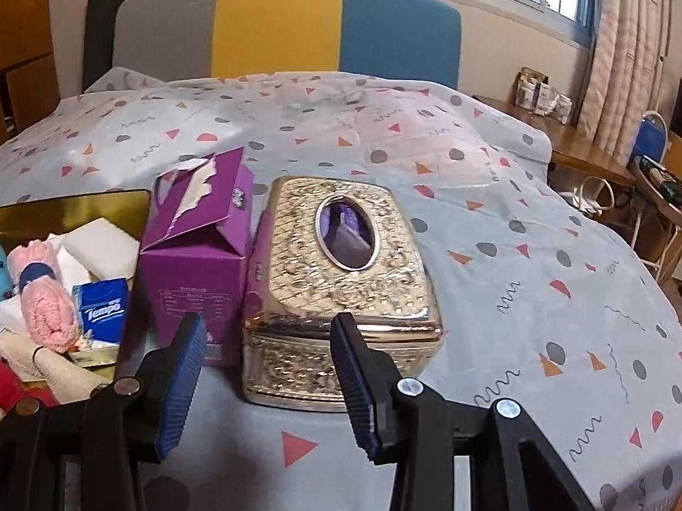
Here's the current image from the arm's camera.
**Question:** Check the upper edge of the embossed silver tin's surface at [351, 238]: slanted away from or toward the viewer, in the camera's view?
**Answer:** Away

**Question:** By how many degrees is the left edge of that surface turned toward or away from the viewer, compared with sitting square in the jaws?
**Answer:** Toward by 3°

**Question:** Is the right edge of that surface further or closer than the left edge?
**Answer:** Further

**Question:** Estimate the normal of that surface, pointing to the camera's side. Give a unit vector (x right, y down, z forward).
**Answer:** [0.18, -0.75, -0.64]

